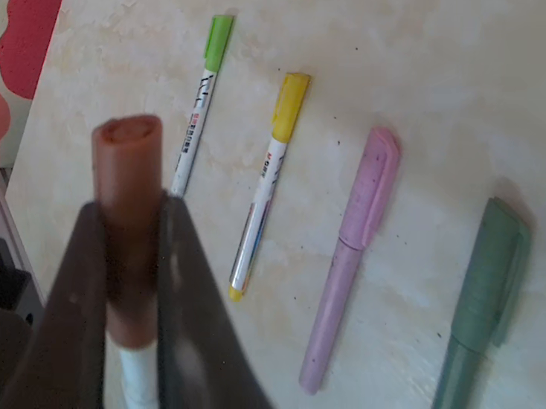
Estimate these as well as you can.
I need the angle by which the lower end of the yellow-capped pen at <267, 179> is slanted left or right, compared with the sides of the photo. left by 16 deg
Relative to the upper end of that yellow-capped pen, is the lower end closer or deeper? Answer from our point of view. deeper
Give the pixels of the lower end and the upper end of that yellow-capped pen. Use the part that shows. <233, 300> and <298, 72>
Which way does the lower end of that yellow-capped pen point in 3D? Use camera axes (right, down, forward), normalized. [-0.33, 0.86, 0.38]
